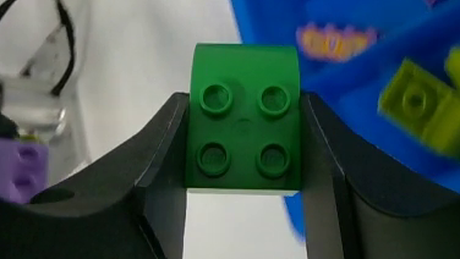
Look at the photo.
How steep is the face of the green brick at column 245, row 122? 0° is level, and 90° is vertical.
46°

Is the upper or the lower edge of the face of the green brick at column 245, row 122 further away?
Upper

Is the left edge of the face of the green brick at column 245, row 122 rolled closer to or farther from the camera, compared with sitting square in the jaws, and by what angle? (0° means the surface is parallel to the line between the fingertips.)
Closer by 1°

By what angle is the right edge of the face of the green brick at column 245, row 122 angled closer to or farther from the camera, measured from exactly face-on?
0°

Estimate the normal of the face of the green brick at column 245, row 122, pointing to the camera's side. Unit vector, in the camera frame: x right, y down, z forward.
(-0.02, -0.33, -0.95)

